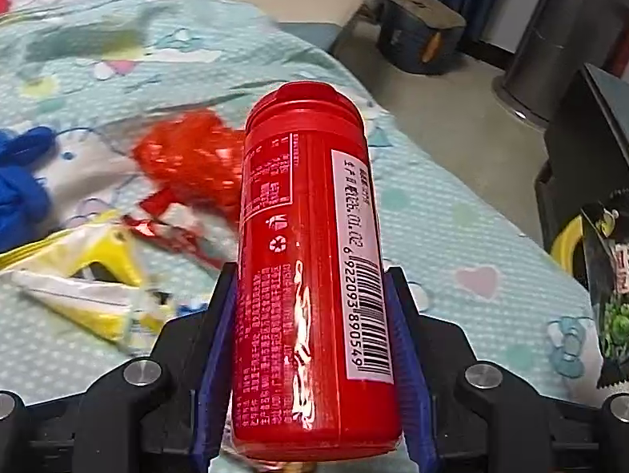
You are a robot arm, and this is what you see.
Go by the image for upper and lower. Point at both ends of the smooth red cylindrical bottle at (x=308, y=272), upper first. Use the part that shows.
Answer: (x=301, y=82) and (x=315, y=460)
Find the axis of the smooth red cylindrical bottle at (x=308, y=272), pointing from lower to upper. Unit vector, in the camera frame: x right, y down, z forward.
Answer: x=-0.04, y=-0.86, z=0.50
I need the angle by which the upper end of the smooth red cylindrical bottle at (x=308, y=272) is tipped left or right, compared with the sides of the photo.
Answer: left by 2°
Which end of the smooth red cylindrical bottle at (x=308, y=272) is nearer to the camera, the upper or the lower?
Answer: lower
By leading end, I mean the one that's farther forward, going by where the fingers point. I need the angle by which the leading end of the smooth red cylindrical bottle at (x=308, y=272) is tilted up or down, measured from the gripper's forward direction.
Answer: up by 36°
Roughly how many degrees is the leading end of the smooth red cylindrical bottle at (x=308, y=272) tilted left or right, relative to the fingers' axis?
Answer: left by 2°
